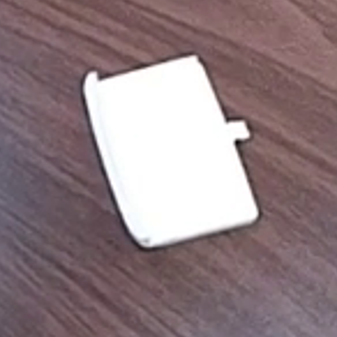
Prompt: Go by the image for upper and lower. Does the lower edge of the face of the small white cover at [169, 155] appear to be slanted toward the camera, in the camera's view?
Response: yes

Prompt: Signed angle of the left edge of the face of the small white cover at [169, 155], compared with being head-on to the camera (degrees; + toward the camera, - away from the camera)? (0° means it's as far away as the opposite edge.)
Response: 5

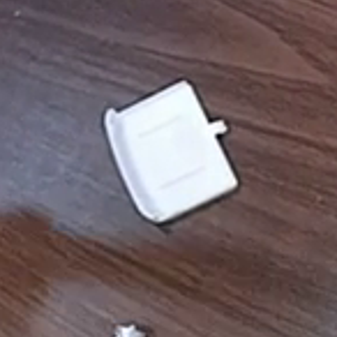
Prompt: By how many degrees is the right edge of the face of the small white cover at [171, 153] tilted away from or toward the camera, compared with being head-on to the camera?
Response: 14 degrees toward

